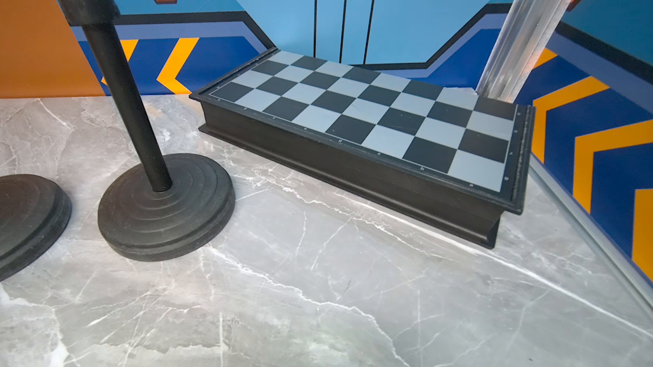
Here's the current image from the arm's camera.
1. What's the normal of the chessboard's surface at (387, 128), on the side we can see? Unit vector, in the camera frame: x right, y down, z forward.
(0.05, -0.76, -0.64)
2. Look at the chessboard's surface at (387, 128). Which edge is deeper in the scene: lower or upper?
the upper edge
